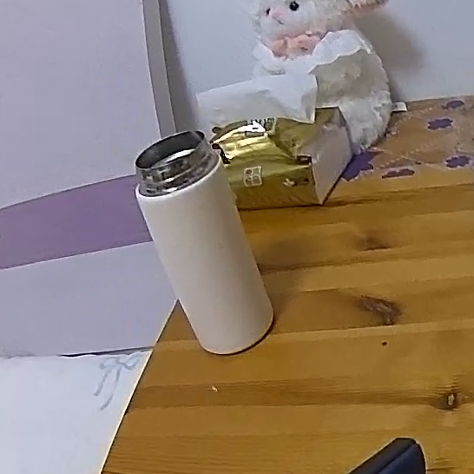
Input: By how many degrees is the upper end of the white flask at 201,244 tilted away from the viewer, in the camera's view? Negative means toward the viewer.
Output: -28
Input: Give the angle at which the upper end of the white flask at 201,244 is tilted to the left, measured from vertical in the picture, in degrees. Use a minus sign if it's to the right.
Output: 19
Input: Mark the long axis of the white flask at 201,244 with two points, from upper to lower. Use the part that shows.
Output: 168,136 and 241,350
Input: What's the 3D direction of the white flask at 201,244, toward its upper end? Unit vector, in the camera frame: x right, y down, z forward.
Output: x=-0.28, y=-0.84, z=-0.46
